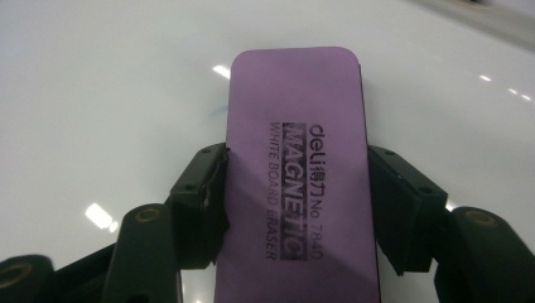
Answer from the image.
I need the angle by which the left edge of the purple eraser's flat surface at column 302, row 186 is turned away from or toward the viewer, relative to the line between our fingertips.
Away from the viewer by 6°
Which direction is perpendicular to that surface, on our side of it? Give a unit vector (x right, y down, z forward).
[-0.10, -0.25, -0.96]
